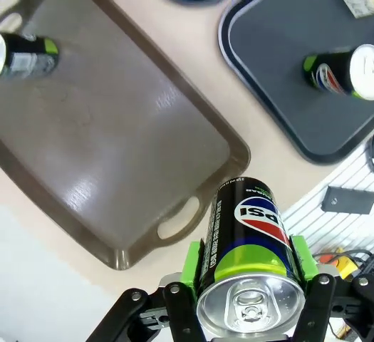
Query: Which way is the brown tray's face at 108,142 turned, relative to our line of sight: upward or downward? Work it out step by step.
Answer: Normal (right, down, forward): [-0.02, 0.38, -0.93]
Result: downward
